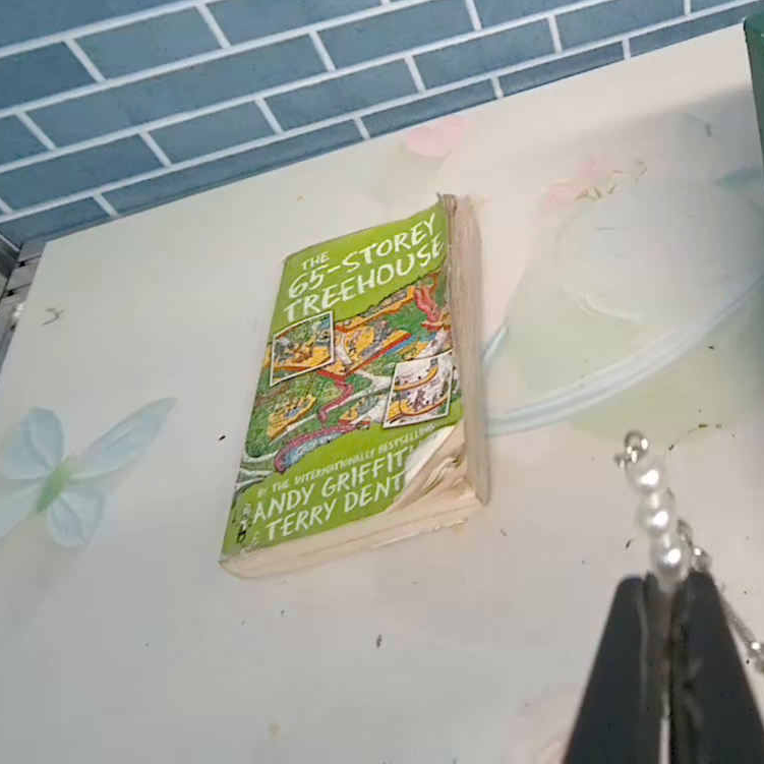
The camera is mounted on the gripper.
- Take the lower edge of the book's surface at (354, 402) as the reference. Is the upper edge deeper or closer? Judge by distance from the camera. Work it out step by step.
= Normal (right, down, forward): x=-0.48, y=-0.49, z=-0.72
Result: deeper
